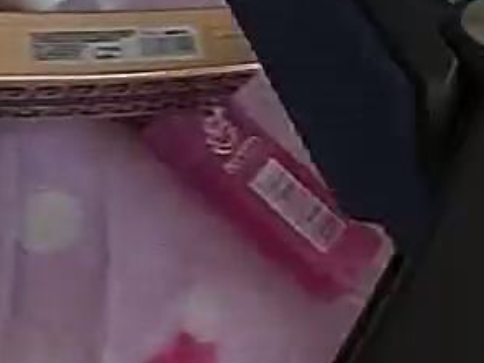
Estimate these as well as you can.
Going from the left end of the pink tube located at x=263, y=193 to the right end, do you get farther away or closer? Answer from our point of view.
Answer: Farther away
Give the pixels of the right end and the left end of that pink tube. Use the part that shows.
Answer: x=365, y=286 and x=161, y=96
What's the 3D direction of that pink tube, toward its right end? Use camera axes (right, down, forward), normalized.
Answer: (0.69, 0.68, 0.26)
